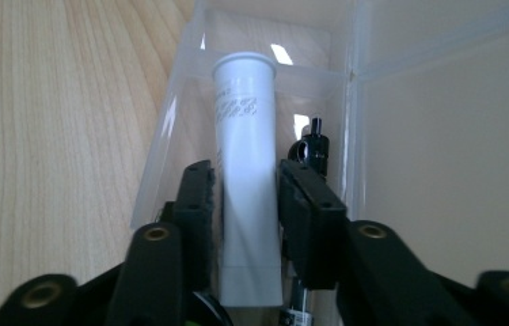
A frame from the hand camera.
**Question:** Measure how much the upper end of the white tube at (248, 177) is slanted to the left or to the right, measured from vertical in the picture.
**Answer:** 2° left.

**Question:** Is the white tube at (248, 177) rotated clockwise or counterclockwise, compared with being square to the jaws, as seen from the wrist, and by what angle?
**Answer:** 1° CCW.

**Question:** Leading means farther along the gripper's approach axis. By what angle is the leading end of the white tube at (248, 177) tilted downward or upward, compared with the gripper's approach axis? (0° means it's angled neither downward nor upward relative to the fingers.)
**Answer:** 51° up.

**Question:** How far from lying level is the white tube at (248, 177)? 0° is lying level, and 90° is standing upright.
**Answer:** 4°.

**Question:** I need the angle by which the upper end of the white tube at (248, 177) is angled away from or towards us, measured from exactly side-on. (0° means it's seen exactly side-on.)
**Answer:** 22° away.

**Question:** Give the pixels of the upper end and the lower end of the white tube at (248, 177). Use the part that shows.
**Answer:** (242, 53) and (253, 306)

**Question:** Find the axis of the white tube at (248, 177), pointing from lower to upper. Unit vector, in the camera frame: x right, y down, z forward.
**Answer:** x=-0.05, y=-0.93, z=0.36

